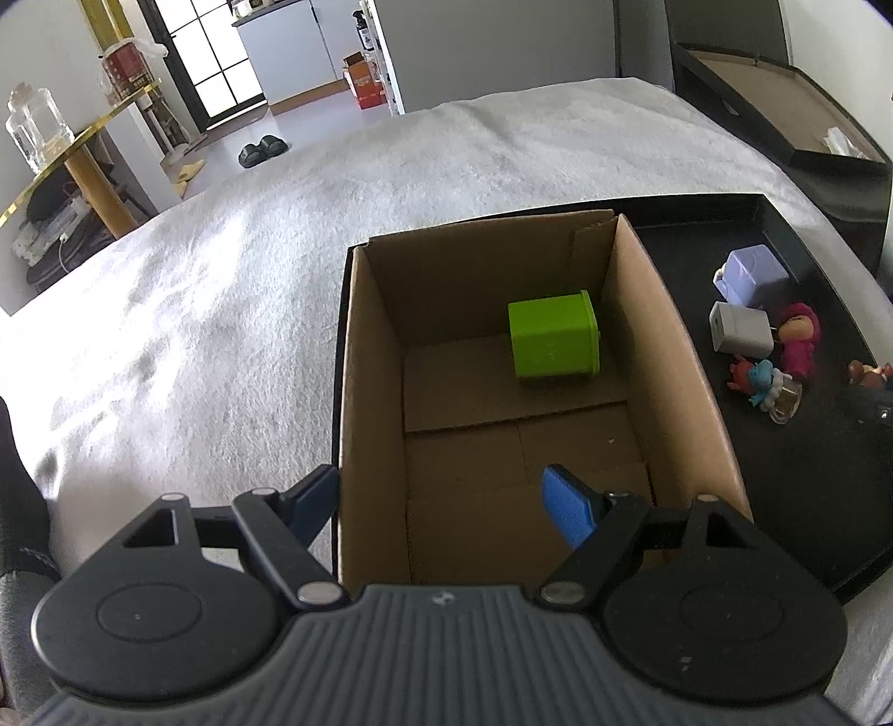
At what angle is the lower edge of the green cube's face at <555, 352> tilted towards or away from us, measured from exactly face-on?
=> 21° away
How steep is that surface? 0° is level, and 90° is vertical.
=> 59°
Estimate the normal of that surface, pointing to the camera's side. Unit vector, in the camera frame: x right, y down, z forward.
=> (-0.14, 0.38, -0.91)
